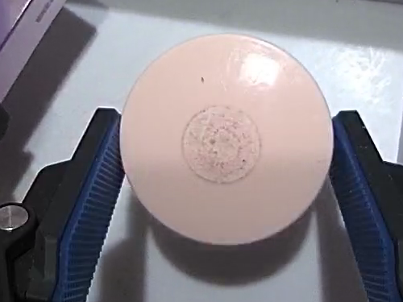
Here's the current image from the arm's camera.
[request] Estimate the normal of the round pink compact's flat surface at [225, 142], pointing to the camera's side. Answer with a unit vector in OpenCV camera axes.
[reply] (-0.19, 0.02, -0.98)
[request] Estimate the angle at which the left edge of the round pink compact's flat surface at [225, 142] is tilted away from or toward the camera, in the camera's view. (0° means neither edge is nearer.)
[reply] away by 8 degrees
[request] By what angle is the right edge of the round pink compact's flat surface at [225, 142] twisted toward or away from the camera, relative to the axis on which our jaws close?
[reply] toward by 8 degrees
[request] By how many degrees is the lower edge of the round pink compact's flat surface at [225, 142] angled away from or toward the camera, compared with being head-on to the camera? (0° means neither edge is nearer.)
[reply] away by 1 degree
